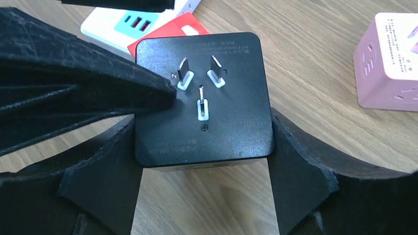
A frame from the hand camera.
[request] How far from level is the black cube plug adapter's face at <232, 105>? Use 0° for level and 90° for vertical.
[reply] 8°
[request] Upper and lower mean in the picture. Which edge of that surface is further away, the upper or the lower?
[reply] upper
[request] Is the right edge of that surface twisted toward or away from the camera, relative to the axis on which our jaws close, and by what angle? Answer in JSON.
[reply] {"direction": "away", "degrees": 1}
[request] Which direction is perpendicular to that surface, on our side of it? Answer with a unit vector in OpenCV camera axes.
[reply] (-0.03, -0.21, -0.98)
